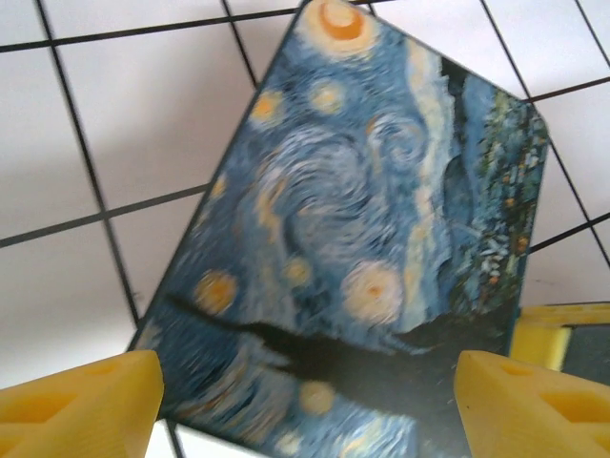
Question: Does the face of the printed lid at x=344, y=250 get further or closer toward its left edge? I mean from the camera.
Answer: Closer

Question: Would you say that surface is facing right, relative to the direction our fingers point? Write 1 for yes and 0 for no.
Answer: 1

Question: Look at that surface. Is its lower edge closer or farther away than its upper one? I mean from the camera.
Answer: Closer

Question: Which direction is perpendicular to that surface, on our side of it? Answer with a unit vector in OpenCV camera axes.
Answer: x=0.26, y=-0.22, z=-0.94

